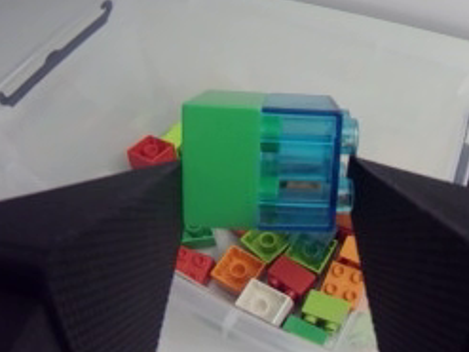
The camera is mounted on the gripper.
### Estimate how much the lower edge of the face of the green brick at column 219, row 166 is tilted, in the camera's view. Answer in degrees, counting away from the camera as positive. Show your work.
Normal (right, down, forward): x=-0.14, y=0.26, z=-0.95
Result: 14

